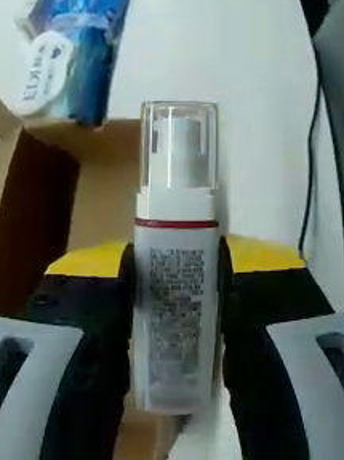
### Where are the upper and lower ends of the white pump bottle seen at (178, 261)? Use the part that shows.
(179, 101) and (174, 416)

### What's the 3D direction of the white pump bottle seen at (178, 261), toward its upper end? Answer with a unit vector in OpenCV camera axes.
(0.01, -1.00, -0.10)

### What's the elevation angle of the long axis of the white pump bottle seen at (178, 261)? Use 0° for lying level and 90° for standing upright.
17 deg.

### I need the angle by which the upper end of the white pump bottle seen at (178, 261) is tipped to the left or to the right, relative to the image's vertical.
1 deg right.

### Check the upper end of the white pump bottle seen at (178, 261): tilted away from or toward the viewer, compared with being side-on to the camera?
Toward.

